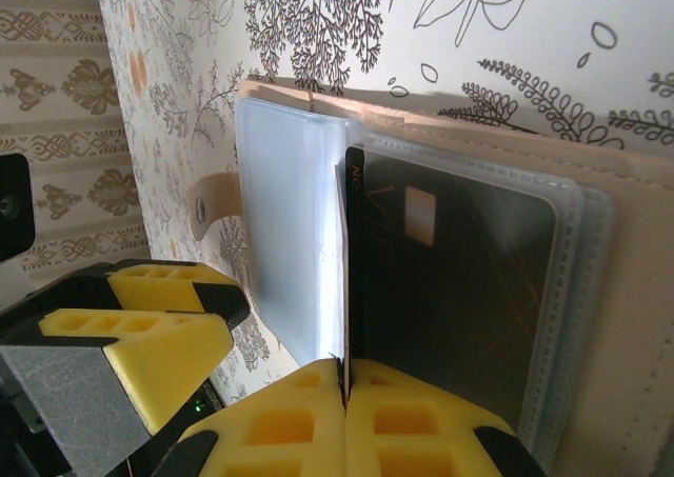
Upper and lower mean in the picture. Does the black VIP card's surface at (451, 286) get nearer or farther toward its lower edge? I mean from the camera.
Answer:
Farther.
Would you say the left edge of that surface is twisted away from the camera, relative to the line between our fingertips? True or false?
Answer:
True.
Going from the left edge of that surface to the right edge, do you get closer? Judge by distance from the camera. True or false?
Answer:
True.
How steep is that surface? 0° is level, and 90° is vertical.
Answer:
4 degrees.
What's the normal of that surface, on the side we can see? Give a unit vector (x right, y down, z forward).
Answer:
(-0.79, 0.23, -0.57)
